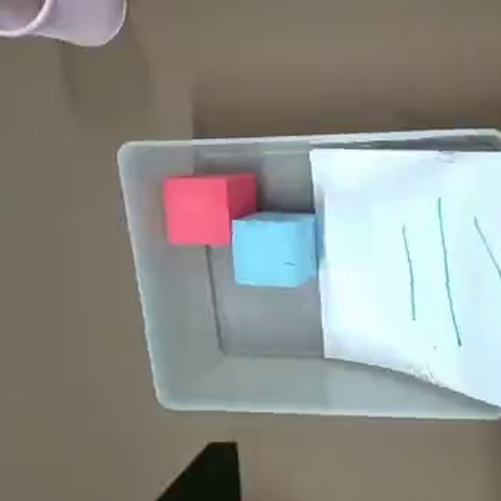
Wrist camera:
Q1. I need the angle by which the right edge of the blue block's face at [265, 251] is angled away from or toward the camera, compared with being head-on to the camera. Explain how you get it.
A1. Normal (right, down, forward): [-0.39, 0.21, -0.90]
Result: Toward the camera by 22°.

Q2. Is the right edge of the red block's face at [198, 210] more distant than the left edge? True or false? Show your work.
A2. Normal (right, down, forward): [-0.40, 0.23, -0.89]
Result: False.

